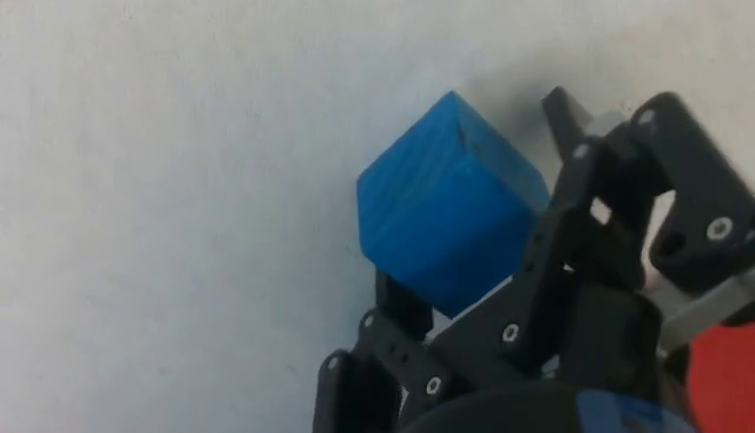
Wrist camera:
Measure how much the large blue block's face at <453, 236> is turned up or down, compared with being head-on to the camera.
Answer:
33 deg down.
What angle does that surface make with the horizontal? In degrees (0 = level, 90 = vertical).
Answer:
2 deg.
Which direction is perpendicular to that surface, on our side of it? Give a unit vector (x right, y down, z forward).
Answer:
(0.00, 0.53, -0.85)
